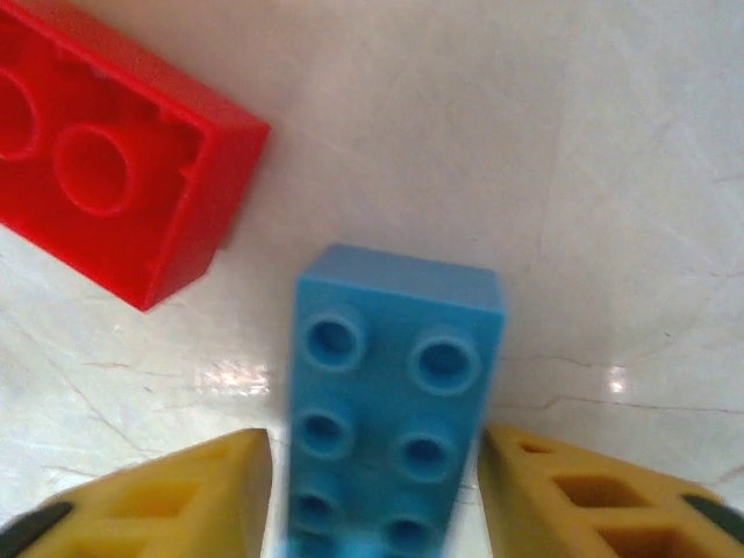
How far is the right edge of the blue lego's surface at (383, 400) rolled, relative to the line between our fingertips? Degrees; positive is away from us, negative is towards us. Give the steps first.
Normal (right, down, forward): [-0.16, 0.34, -0.93]
Line between the fingertips: [1.00, -0.01, 0.00]
Result: -10

